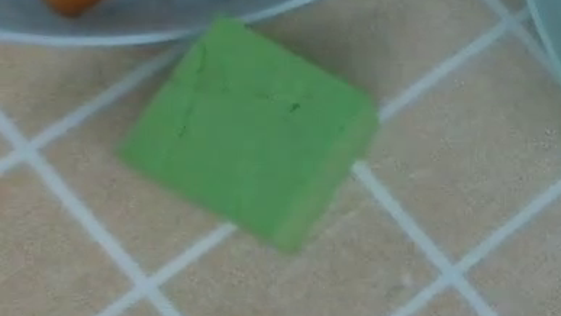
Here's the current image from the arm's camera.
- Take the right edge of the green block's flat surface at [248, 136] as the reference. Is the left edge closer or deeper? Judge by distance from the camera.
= Deeper.
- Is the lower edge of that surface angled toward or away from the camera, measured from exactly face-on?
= Toward the camera.
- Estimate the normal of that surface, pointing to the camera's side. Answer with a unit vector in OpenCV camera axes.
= (-0.12, -0.17, -0.98)
